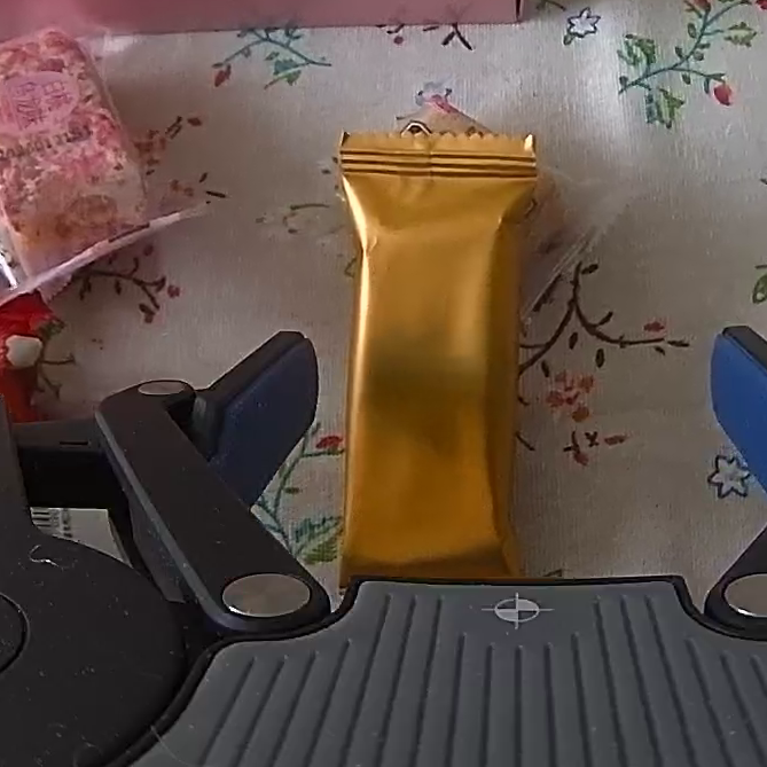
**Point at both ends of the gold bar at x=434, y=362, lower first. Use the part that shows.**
x=430, y=590 and x=441, y=132

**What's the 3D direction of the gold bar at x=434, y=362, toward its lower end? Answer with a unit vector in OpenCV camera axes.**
[-0.03, 1.00, 0.05]

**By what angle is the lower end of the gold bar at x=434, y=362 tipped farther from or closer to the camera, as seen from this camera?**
farther by 1 degree

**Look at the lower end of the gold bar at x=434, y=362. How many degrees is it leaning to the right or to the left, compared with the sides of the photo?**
left by 1 degree

